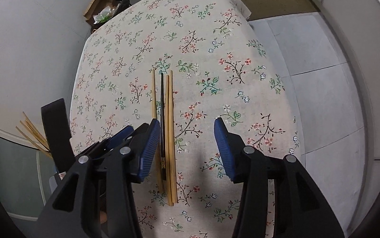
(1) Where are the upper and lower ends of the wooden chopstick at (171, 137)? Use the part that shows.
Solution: (170, 70) and (174, 203)
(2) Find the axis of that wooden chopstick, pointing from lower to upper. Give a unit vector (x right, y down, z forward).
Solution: x=-0.05, y=-0.98, z=0.19
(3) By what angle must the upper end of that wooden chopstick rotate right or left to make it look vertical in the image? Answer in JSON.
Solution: {"turn": "right", "degrees": 2}
